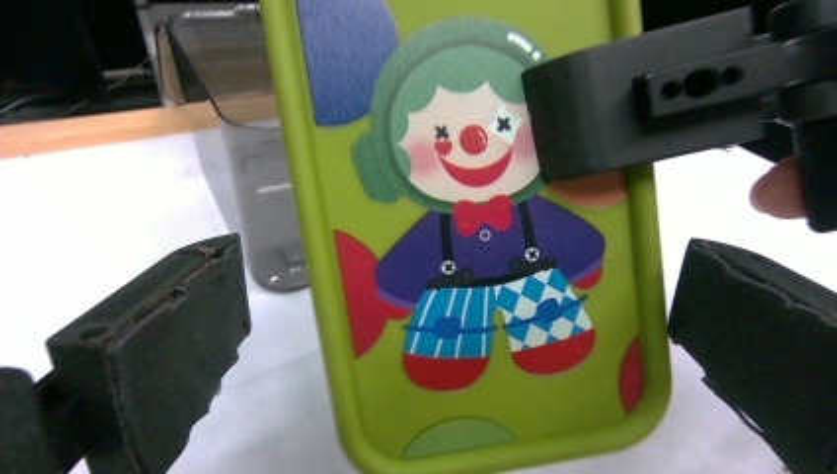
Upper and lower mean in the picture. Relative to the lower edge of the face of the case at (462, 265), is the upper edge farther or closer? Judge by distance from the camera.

closer

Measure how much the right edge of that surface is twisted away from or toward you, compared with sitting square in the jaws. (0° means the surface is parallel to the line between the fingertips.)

2 deg away

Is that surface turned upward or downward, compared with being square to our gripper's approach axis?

up

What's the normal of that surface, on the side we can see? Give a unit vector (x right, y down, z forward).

[0.04, 0.07, -1.00]

